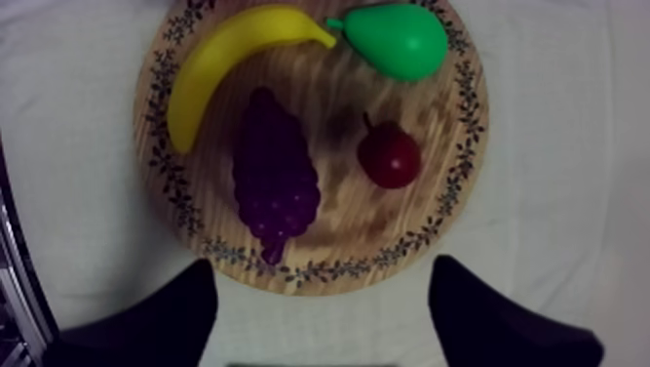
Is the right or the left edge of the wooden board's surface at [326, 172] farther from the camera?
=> The right edge.
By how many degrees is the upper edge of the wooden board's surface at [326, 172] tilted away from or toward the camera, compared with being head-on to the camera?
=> 7° toward the camera.
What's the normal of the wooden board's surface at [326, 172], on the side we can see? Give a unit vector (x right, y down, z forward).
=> x=0.19, y=0.14, z=-0.97
